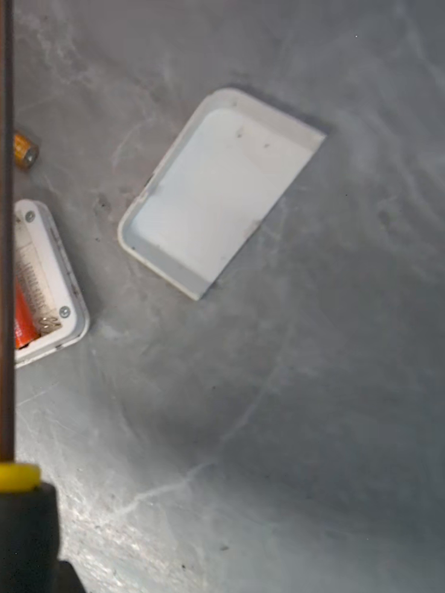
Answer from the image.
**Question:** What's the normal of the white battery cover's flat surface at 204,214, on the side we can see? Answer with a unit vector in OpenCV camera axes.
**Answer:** (0.07, -0.01, -1.00)

